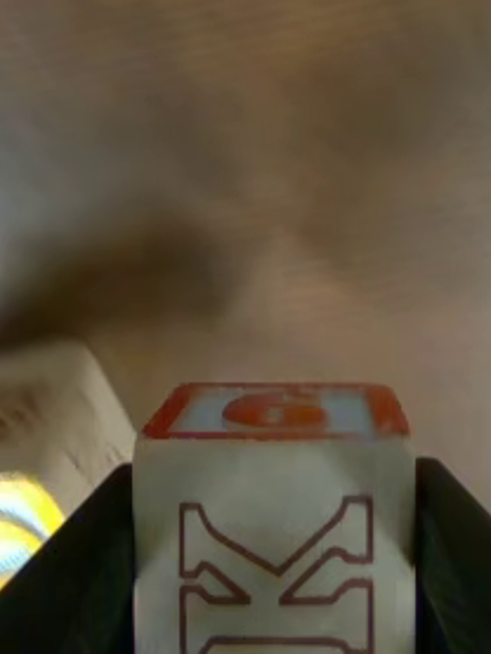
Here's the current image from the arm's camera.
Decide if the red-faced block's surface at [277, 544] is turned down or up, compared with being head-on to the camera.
Down

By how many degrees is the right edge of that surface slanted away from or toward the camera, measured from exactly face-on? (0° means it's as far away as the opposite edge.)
0°

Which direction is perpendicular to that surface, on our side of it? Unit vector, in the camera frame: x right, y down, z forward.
(-0.04, 0.20, -0.98)

